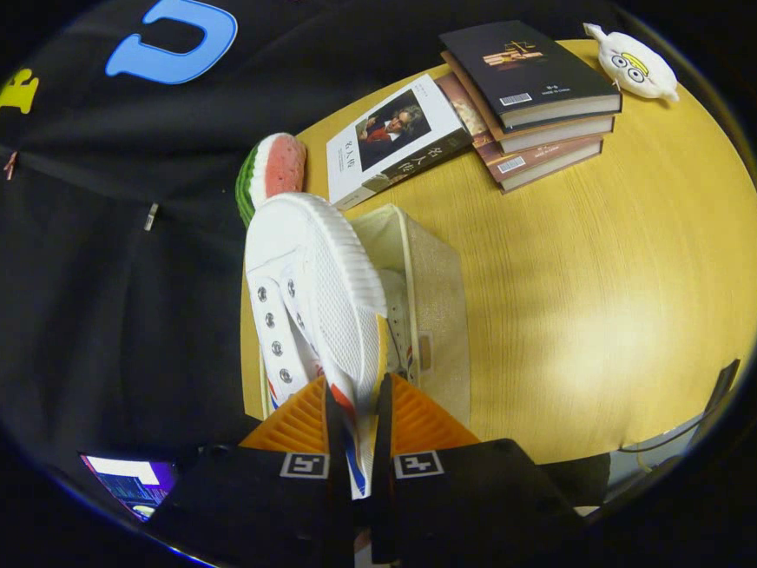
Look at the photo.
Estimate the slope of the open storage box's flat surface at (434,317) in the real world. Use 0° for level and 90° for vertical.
85 deg
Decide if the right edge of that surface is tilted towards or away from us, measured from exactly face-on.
Away
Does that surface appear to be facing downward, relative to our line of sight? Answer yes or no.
No
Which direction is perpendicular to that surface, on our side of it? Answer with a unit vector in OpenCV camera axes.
(0.86, -0.13, -0.50)
